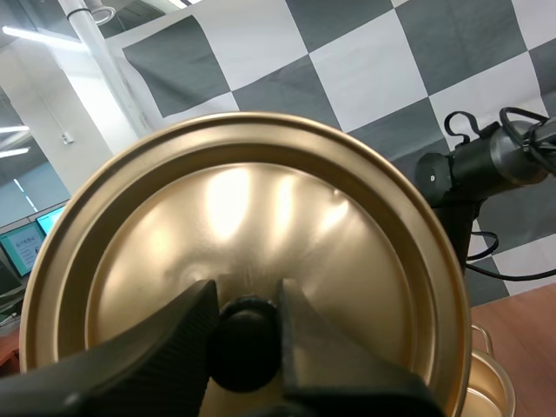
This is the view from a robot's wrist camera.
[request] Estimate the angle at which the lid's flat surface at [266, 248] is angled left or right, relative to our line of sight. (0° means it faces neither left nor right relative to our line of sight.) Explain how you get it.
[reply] Normal (right, down, forward): x=-0.01, y=-0.15, z=-0.99
Result: left by 2°
